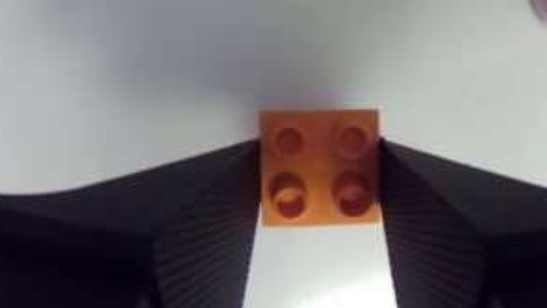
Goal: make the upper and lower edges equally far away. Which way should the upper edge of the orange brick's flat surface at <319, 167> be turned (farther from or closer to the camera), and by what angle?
turn it 8 deg farther from the camera
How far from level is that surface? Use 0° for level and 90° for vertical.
4 deg
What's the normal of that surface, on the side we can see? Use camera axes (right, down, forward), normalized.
[-0.11, 0.11, -0.99]
